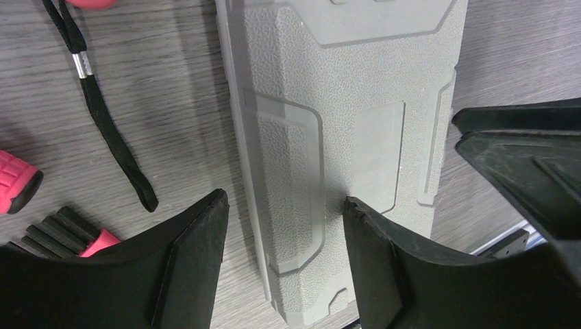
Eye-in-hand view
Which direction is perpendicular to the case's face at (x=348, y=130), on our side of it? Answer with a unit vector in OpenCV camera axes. (0.44, 0.36, -0.82)
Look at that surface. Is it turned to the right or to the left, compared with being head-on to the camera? right
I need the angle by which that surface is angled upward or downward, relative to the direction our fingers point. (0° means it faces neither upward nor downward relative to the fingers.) up by 26 deg
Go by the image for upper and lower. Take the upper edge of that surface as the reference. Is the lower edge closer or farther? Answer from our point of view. farther
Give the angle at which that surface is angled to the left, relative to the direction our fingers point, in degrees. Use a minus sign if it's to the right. -29
